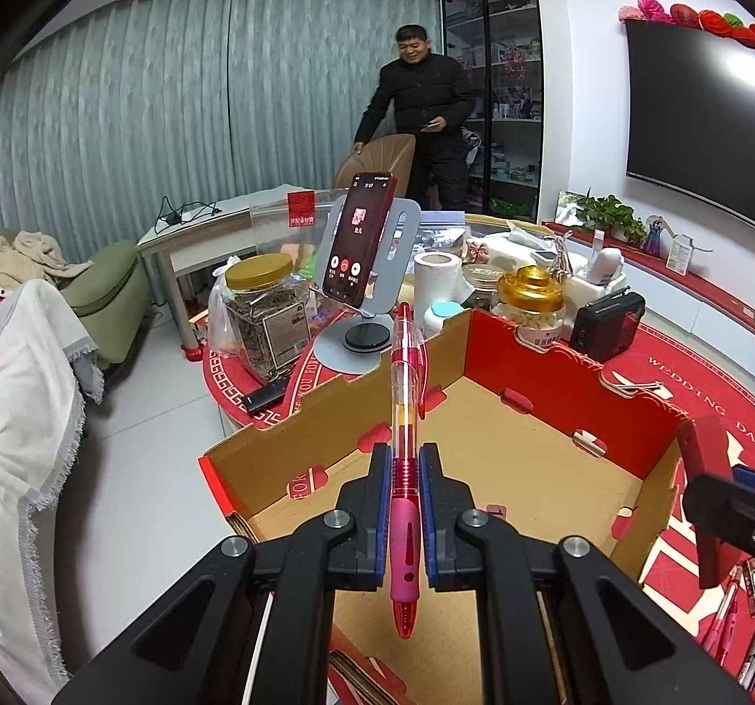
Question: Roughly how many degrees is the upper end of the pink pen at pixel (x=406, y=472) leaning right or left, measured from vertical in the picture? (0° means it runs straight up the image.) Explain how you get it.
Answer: Ends: upper (x=407, y=302); lower (x=404, y=639)
Result: 0 deg

